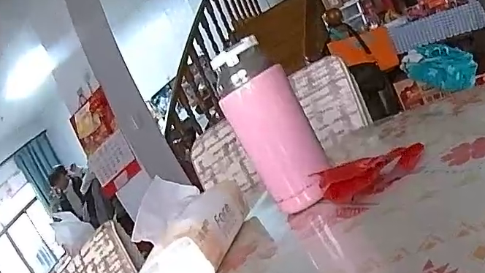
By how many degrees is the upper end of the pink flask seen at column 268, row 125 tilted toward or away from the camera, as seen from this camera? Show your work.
Ends: upper column 231, row 45; lower column 310, row 205
Axis, lower to upper (right, down, forward): [-0.51, -0.86, -0.02]
Result: Toward the camera by 2°
